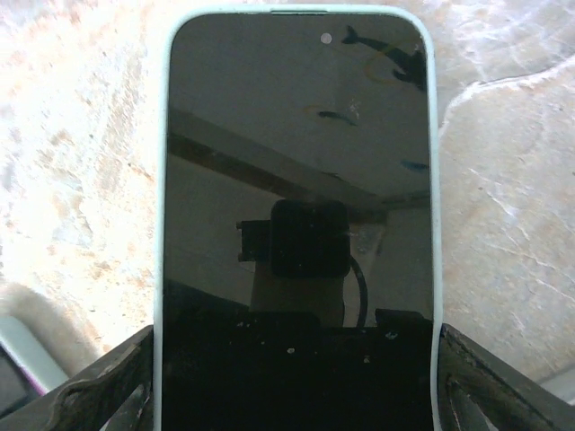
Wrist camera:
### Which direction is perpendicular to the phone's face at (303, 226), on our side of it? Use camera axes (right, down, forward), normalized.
x=0.00, y=-0.08, z=-1.00

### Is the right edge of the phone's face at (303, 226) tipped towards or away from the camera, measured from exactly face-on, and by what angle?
3° away

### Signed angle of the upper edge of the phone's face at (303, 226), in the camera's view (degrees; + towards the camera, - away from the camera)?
-3

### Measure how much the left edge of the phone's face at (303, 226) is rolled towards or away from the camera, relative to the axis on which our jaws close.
2° towards

